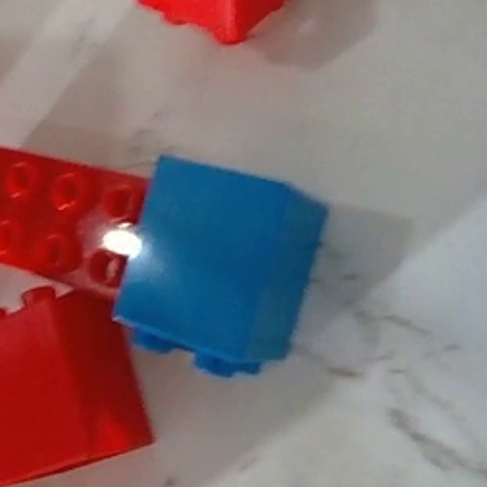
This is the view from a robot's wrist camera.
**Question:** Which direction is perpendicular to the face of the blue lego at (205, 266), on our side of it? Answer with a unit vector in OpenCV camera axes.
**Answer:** x=-0.36, y=-0.11, z=-0.93

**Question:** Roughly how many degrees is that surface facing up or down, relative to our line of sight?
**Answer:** Up by 5 deg.

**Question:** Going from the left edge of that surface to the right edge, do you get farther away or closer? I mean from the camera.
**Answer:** Closer.

